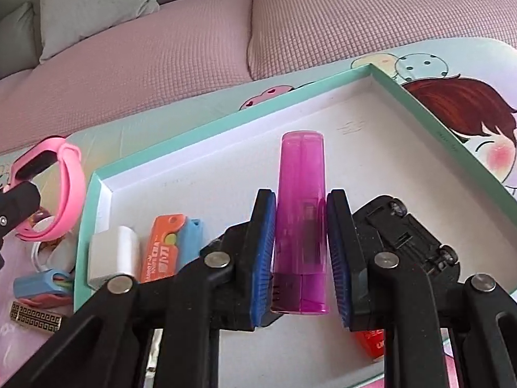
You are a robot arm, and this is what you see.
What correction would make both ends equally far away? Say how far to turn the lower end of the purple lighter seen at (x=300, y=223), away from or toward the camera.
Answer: turn it away from the camera by 20 degrees
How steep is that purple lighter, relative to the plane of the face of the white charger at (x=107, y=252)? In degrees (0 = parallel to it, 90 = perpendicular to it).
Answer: 11 degrees
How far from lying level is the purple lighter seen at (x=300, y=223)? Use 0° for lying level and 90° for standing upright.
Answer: 12 degrees
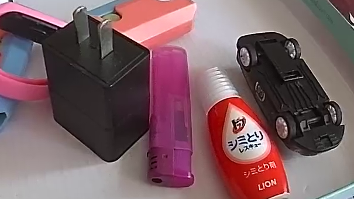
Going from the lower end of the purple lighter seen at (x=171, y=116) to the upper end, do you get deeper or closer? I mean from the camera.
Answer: deeper
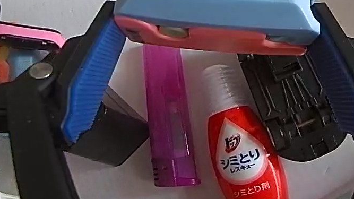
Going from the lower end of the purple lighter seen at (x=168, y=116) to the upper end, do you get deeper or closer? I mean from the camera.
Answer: deeper
